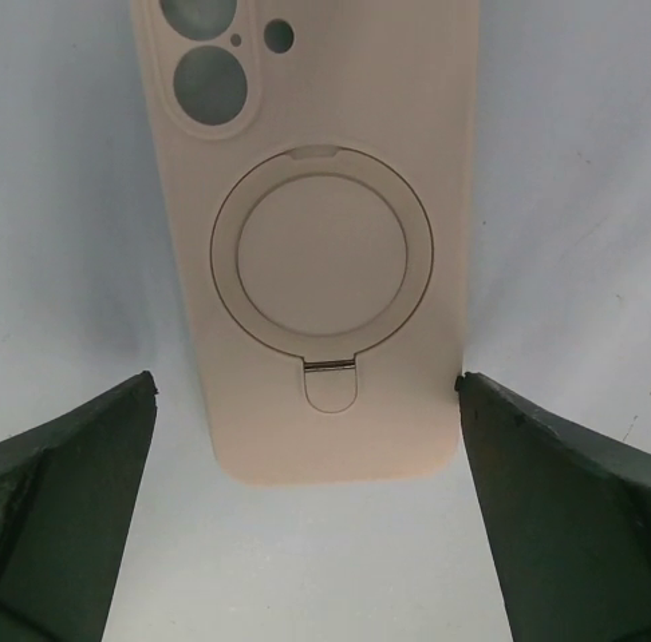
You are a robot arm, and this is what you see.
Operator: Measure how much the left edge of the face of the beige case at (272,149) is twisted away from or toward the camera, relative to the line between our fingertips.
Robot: 0 deg
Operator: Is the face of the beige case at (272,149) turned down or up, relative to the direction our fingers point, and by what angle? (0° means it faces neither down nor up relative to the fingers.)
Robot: 27 deg up
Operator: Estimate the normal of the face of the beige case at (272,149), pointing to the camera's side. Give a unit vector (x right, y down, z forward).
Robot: (0.03, 0.39, -0.92)
